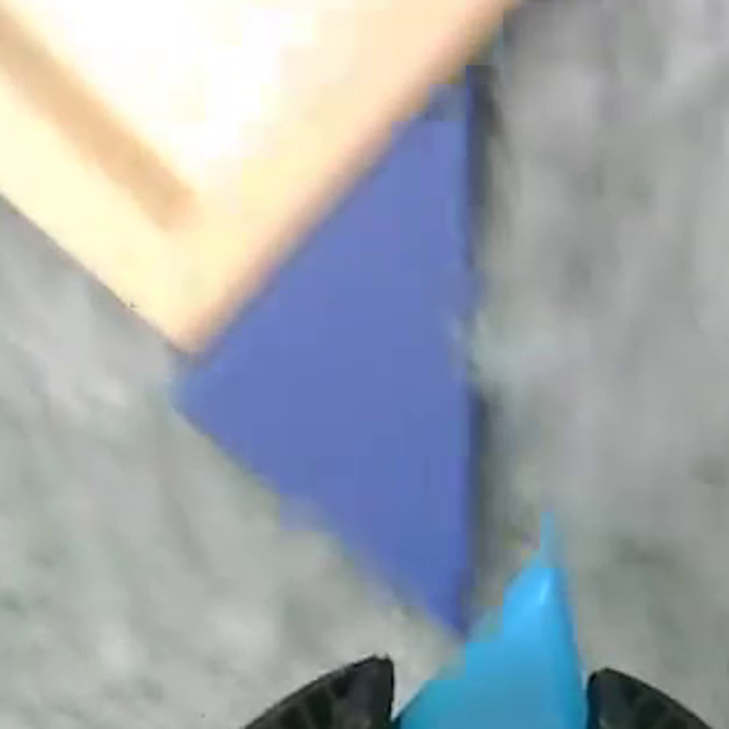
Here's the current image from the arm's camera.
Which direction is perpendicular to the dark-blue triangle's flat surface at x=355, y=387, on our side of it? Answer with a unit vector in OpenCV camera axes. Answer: (-0.06, 0.24, -0.97)
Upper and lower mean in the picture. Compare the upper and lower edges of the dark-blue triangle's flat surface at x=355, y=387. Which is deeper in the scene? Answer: the lower edge
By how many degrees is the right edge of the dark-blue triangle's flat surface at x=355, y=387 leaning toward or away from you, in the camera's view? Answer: toward me by 4°
